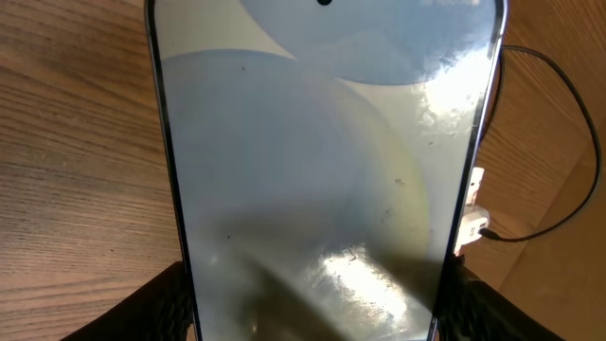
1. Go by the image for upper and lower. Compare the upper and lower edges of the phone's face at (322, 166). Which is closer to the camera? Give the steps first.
Normal (right, down, forward): (0.00, 0.34, -0.94)
Result: Upper.
